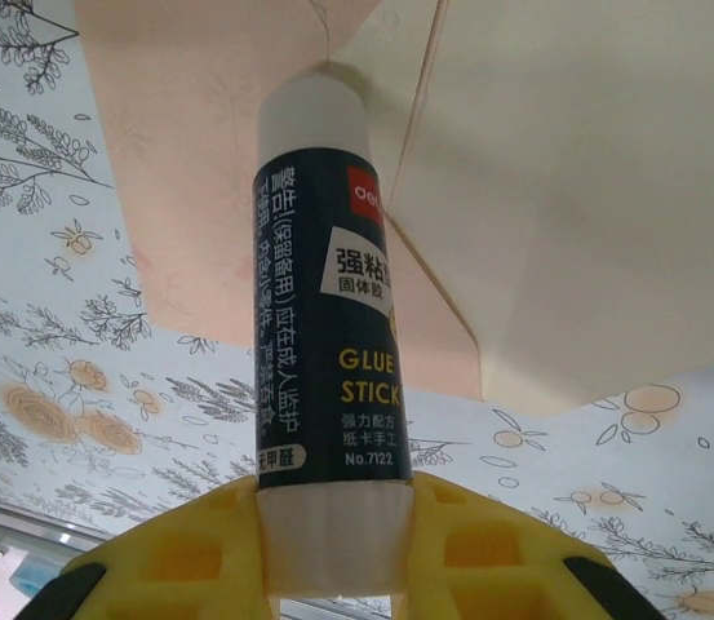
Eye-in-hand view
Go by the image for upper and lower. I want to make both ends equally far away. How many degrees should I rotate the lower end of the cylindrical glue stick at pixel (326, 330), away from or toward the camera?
Turn it 20° away from the camera

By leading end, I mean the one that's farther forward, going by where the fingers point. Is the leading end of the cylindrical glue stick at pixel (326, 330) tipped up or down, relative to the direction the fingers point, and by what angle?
47° up

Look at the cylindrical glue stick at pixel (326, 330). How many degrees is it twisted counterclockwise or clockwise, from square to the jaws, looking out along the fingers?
6° counterclockwise

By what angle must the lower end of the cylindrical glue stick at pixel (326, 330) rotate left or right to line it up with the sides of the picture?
Turn it 5° left

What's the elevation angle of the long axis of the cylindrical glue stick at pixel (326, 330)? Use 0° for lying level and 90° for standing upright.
51°

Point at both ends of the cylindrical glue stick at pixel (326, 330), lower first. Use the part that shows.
(350, 596) and (302, 73)

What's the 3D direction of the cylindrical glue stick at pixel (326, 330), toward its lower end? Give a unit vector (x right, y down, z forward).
[0.11, 0.95, -0.30]

